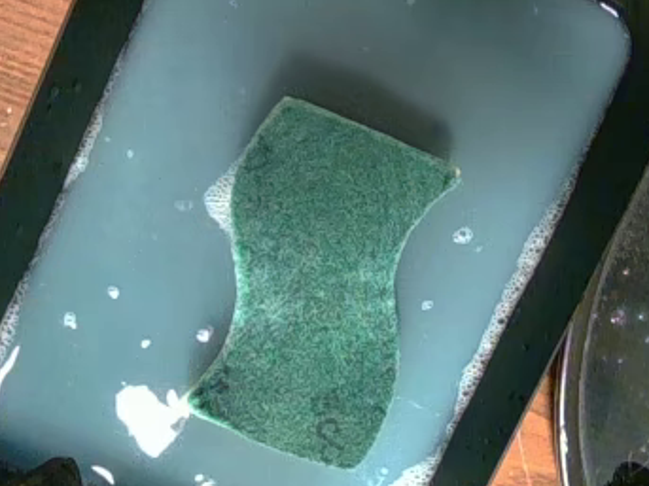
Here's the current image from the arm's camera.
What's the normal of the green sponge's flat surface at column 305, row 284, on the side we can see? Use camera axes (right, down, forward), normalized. x=0.05, y=0.05, z=-1.00
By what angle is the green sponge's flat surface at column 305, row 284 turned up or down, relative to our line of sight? 7 deg down
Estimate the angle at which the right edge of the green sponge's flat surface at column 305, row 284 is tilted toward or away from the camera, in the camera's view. 1 deg away
